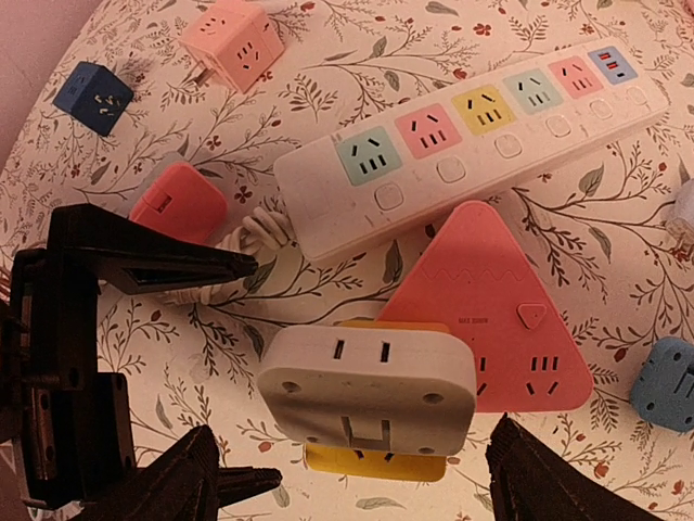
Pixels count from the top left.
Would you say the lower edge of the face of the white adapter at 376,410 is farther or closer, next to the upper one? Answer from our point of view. Farther.
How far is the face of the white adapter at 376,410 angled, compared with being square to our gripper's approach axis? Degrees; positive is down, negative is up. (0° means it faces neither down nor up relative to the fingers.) 12
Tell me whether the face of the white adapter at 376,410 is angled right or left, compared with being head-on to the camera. Left.
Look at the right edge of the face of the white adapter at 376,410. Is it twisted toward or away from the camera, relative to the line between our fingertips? Toward.
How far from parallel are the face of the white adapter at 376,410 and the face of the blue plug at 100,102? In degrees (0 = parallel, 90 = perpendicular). 70 degrees.
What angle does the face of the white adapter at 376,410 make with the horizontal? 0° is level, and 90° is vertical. 49 degrees.
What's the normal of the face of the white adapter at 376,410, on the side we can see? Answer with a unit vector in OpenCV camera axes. (-0.18, 0.61, -0.77)
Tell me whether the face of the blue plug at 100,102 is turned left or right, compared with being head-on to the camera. Right.
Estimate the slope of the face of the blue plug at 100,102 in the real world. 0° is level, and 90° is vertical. 90 degrees.
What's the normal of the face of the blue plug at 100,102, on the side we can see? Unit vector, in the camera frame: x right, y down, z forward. (0.85, 0.45, -0.28)
